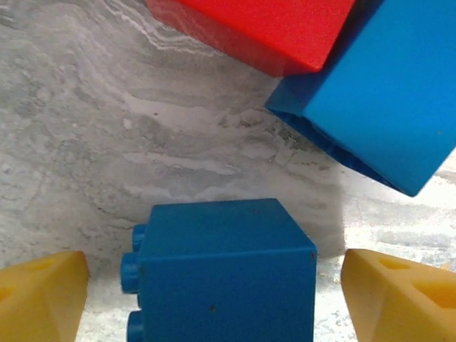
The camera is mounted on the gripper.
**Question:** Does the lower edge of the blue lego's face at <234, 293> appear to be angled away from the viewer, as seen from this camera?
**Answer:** yes

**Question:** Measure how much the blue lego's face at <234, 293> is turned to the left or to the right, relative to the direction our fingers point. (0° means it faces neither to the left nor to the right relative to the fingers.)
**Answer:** 4° right

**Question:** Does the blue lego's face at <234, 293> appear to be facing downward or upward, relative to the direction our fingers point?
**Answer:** up

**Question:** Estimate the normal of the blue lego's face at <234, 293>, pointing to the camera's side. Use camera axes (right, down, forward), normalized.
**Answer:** (0.11, 0.23, -0.97)

